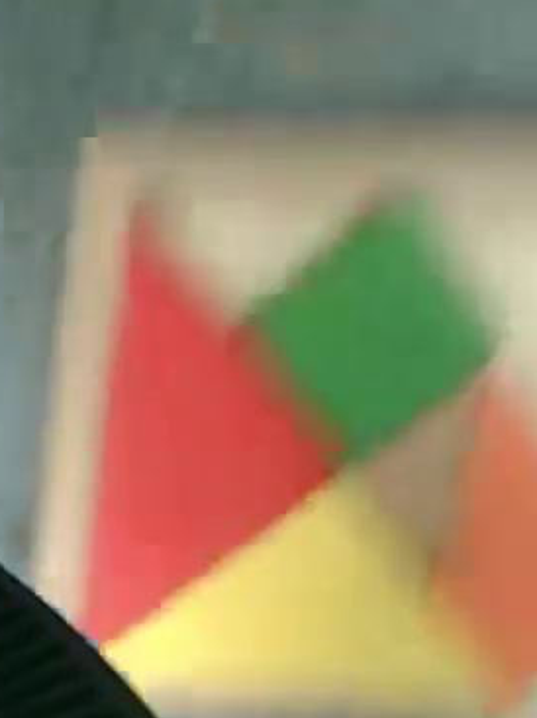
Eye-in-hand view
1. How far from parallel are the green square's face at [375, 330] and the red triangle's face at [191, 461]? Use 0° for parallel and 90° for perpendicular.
6 degrees
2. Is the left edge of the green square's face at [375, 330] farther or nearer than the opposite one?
nearer
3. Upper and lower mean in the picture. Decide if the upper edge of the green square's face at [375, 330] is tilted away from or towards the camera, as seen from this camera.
towards
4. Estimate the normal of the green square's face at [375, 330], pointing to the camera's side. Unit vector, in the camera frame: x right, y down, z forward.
(0.33, 0.21, -0.92)
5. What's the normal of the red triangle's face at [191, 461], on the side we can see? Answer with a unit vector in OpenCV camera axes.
(0.31, 0.30, -0.90)
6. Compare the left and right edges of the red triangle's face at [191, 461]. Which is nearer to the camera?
left
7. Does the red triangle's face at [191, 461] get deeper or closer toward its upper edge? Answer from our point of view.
closer
